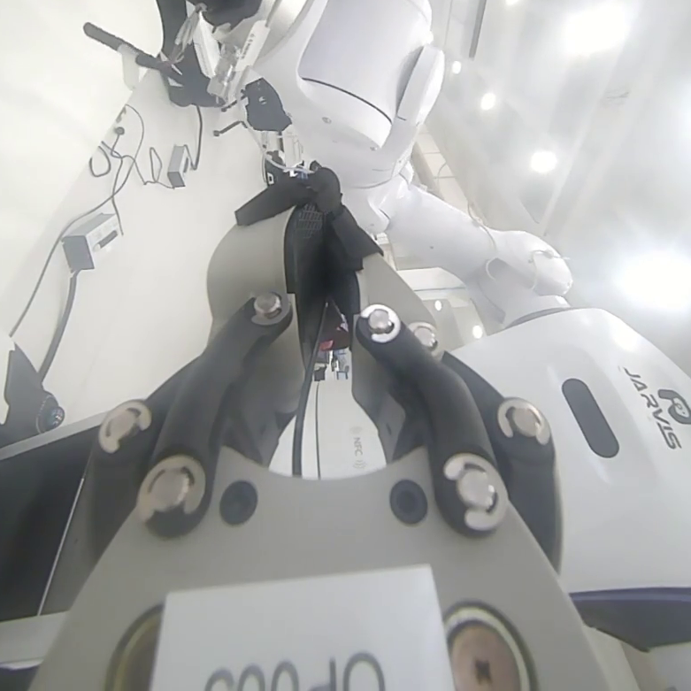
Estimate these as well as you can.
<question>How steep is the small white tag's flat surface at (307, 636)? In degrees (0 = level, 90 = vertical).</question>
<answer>88 degrees</answer>
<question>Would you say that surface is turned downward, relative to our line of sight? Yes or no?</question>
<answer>no</answer>
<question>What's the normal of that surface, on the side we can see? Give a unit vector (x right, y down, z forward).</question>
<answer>(0.02, -0.63, -0.78)</answer>
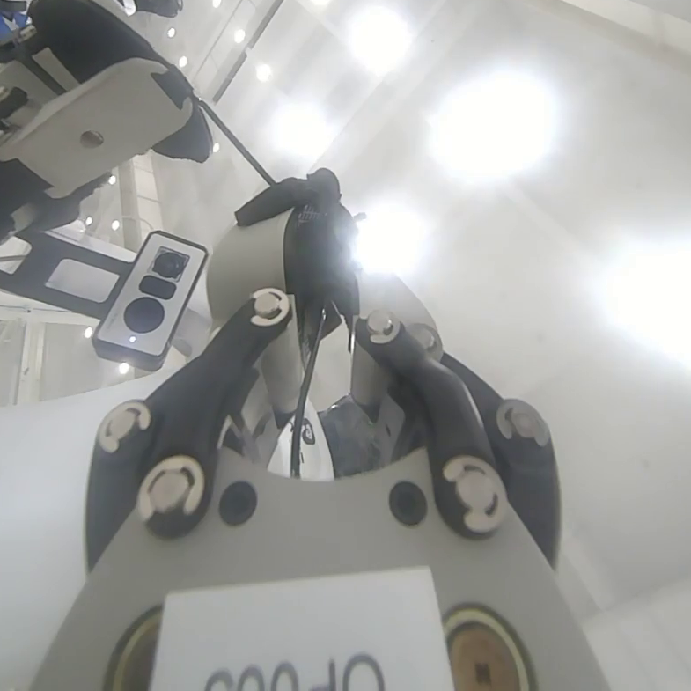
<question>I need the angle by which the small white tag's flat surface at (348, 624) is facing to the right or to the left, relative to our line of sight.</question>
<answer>right by 2 degrees</answer>
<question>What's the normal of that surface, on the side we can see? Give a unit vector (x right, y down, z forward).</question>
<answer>(0.04, -0.51, -0.86)</answer>
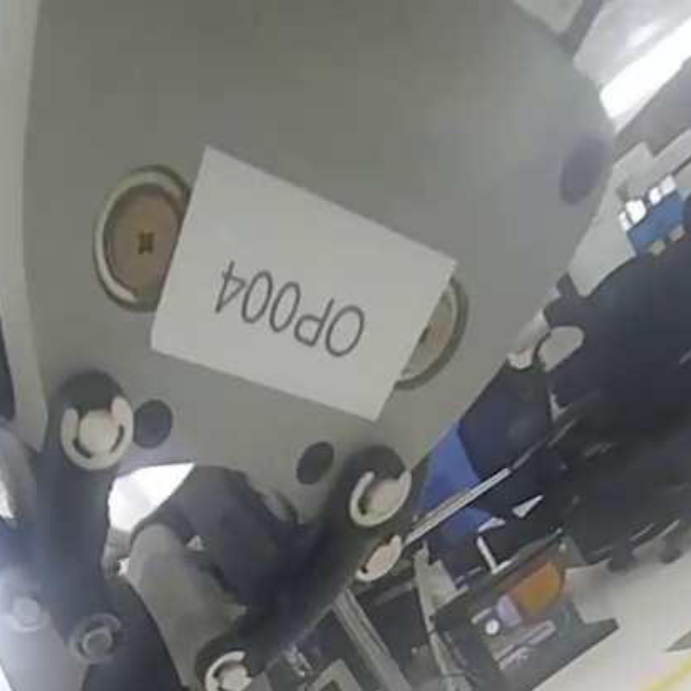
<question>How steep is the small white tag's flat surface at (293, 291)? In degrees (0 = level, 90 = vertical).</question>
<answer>49 degrees</answer>
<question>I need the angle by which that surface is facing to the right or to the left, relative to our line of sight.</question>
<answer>right by 25 degrees</answer>
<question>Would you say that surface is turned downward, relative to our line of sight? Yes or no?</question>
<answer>yes</answer>
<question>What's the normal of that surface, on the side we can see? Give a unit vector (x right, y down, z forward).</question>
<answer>(0.45, 0.33, -0.83)</answer>
